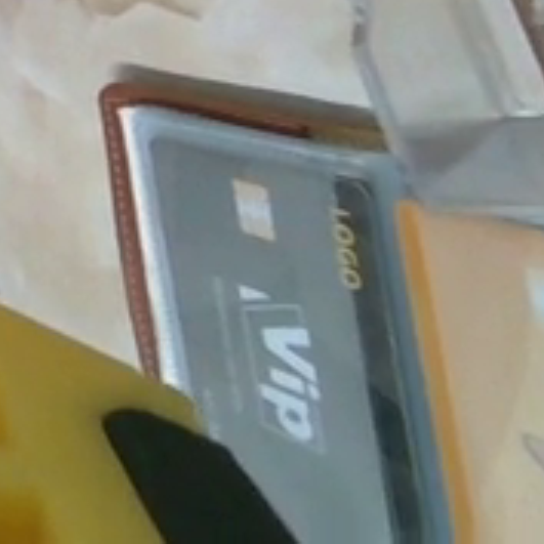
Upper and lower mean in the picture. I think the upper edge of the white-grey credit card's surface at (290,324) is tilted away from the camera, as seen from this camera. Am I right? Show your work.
Normal (right, down, forward): (-0.68, 0.34, -0.65)
Result: No.

